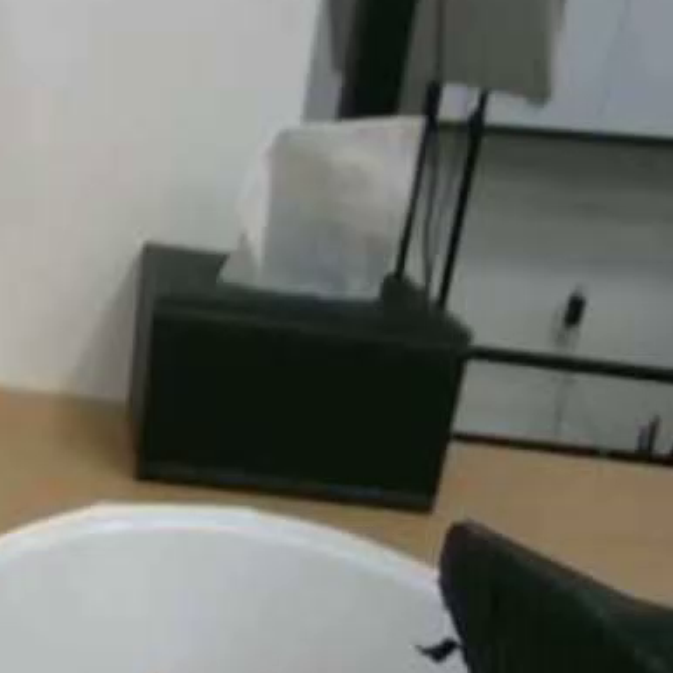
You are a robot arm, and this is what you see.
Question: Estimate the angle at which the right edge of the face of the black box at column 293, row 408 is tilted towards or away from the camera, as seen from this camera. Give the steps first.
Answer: Normal (right, down, forward): x=0.28, y=0.27, z=-0.92
Result: Away by 15°

